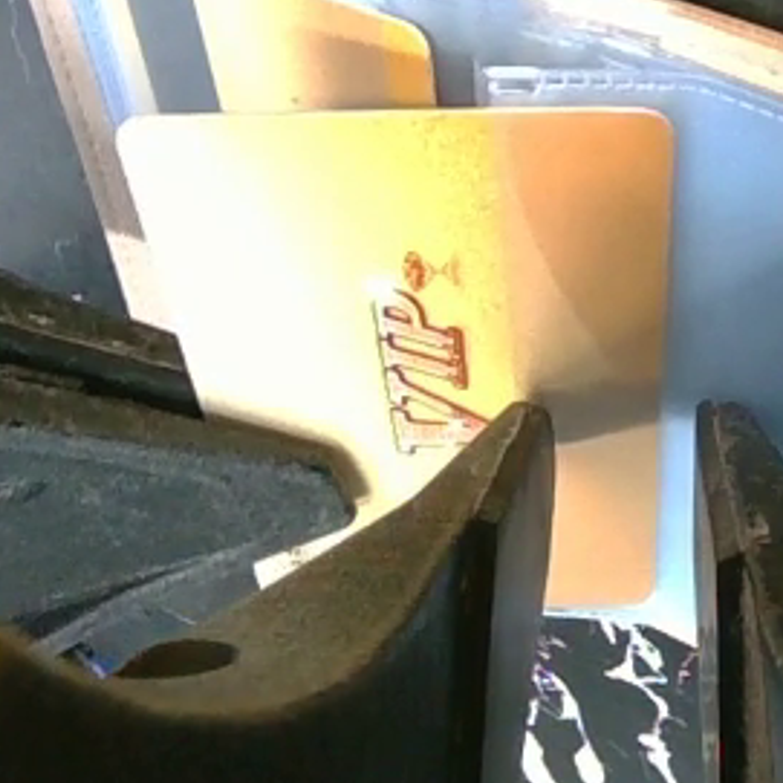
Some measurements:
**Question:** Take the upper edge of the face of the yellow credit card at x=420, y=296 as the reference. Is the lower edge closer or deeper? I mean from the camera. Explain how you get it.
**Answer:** Normal (right, down, forward): [-0.07, 0.65, -0.75]
Result: Deeper.

